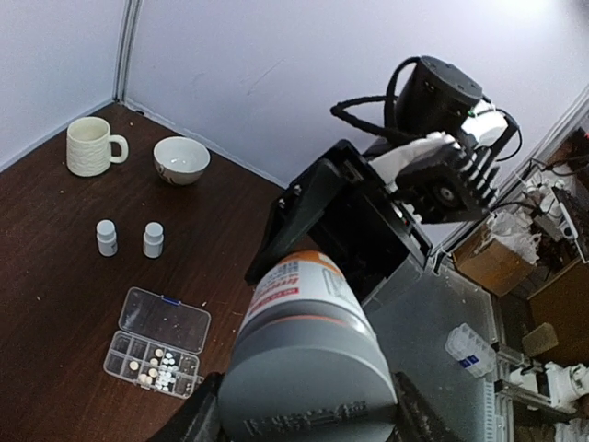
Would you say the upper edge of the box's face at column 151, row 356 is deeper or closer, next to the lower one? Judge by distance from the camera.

deeper

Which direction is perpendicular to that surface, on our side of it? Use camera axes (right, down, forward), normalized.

x=0.39, y=-0.56, z=-0.73

